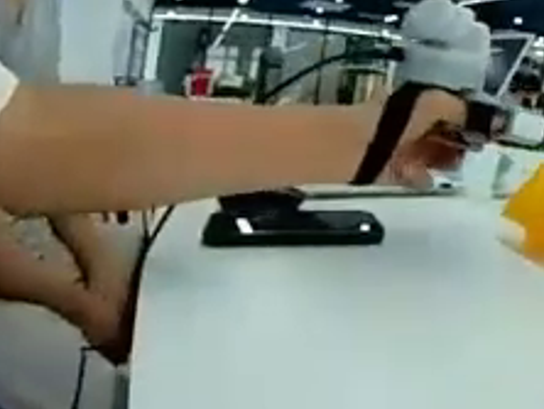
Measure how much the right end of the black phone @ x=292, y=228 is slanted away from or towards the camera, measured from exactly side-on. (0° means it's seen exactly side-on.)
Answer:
6° away
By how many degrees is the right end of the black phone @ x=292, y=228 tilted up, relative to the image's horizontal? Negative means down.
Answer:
2
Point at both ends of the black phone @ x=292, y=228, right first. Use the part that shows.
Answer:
x=383, y=226 and x=202, y=232
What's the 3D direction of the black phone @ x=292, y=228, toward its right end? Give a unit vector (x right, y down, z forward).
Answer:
x=1.00, y=0.00, z=0.06
